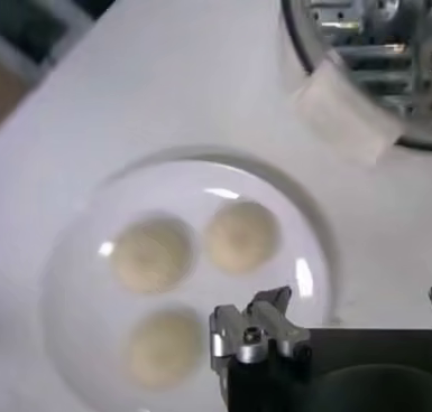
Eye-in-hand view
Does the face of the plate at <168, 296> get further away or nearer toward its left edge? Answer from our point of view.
Further away.
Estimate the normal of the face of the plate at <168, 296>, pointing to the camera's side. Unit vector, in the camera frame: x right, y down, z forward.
x=-0.12, y=-0.02, z=-0.99
